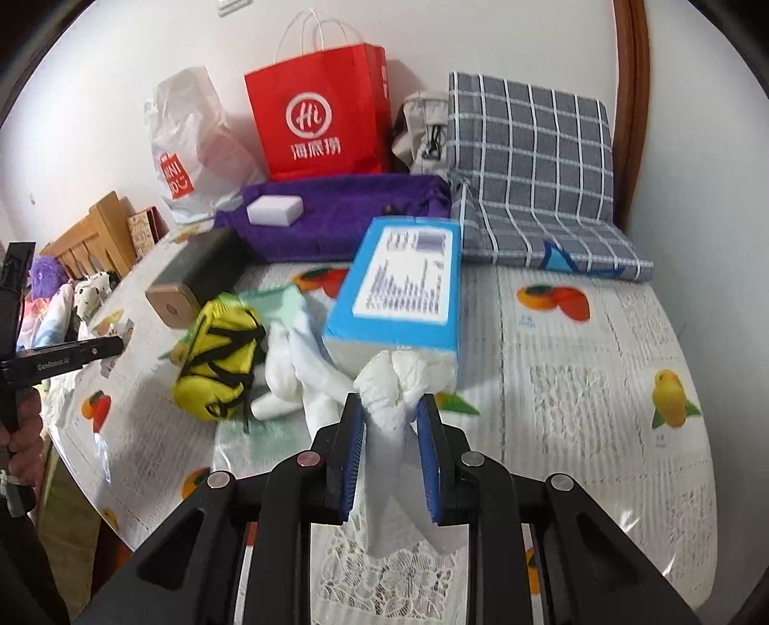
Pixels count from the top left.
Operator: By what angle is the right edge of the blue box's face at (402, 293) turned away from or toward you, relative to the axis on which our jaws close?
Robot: 5° toward
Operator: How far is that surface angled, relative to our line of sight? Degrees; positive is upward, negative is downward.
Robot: 47
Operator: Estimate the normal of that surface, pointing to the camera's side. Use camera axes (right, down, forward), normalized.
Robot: (-0.10, -0.68, -0.73)
